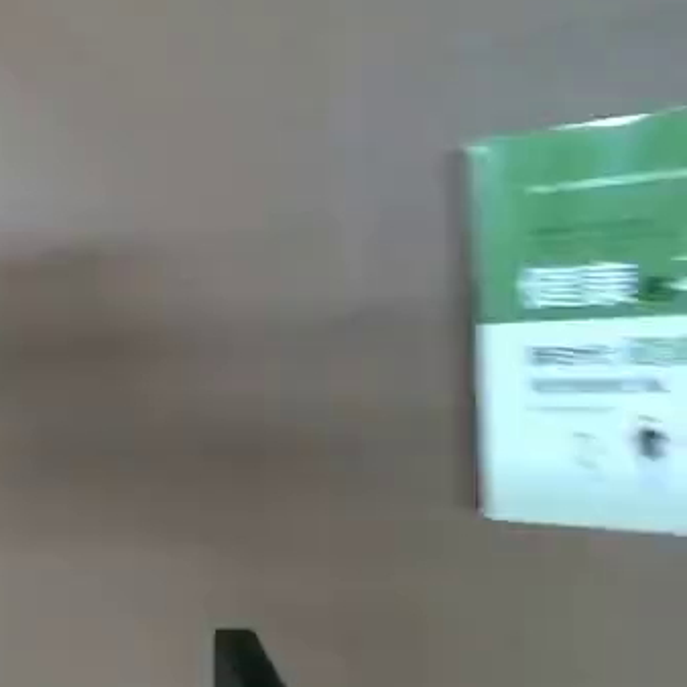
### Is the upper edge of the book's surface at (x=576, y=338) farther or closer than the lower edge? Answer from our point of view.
closer

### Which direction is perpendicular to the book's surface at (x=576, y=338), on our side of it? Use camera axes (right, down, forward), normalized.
[-0.18, 0.16, -0.97]

